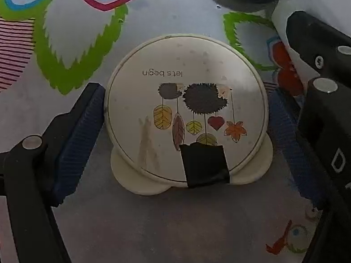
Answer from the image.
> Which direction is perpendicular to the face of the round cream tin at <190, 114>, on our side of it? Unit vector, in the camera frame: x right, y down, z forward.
x=0.05, y=-0.23, z=-0.97
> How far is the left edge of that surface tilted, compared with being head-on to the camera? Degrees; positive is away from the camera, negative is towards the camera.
-6
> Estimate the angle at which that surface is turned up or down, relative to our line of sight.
up by 17 degrees
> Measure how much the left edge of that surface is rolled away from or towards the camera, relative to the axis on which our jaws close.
towards by 4 degrees
